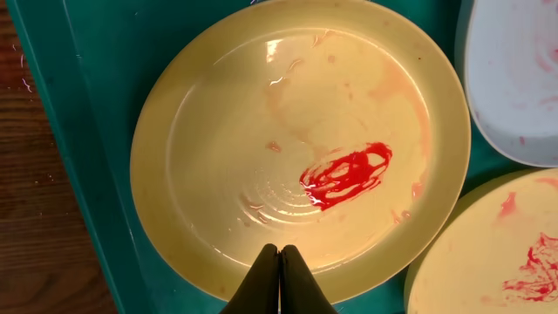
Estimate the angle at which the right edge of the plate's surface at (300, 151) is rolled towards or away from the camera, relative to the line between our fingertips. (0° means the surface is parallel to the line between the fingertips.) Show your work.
Normal (right, down, forward): x=0.14, y=0.37, z=-0.92
Line between the fingertips: x=1.00, y=0.01, z=0.00
Result: Away by 8°.
